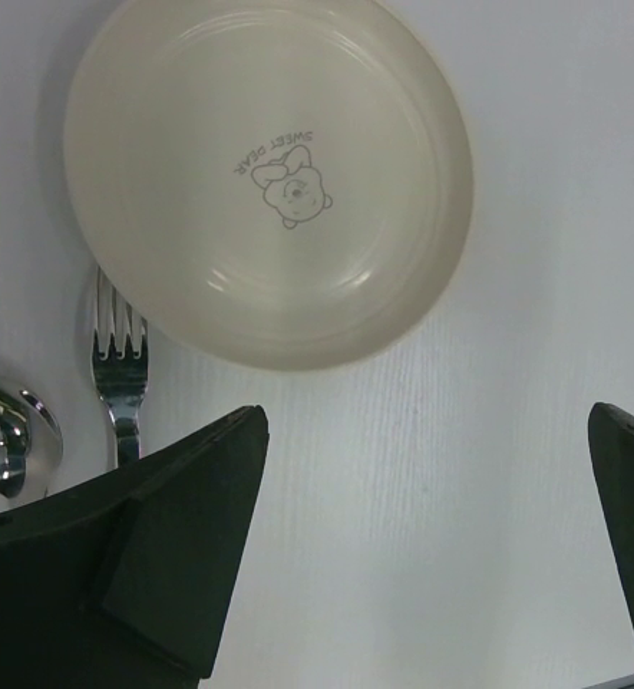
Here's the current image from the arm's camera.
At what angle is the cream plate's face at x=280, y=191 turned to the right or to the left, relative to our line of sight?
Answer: 8° right
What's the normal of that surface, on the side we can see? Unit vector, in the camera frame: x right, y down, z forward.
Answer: [0.20, 0.12, -0.97]
